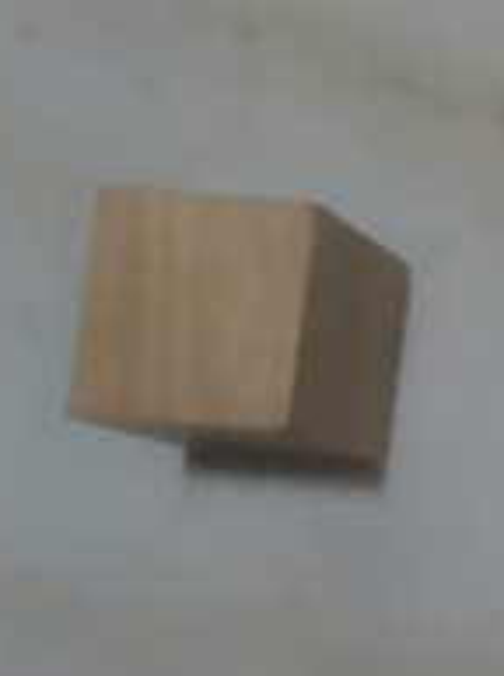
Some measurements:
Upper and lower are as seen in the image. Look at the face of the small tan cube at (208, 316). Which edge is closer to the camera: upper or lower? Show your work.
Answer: Normal (right, down, forward): [-0.43, -0.18, -0.88]
Result: Lower
